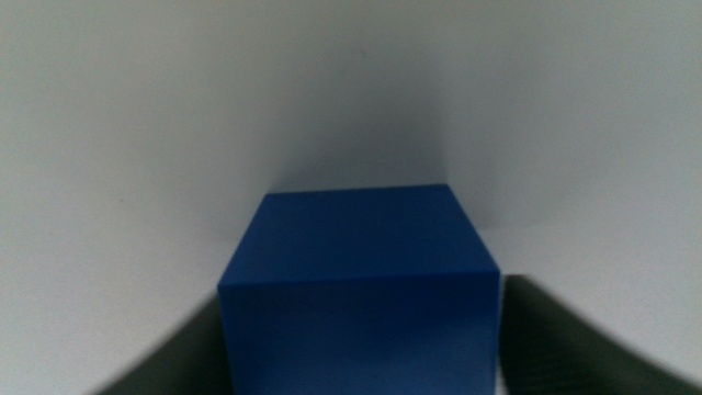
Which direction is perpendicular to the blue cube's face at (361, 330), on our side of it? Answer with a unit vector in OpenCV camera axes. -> x=0.04, y=0.30, z=-0.95
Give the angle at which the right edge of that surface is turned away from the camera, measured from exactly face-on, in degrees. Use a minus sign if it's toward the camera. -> 4
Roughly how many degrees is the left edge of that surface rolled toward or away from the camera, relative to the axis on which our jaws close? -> Toward the camera by 2 degrees
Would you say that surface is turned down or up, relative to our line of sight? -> Down
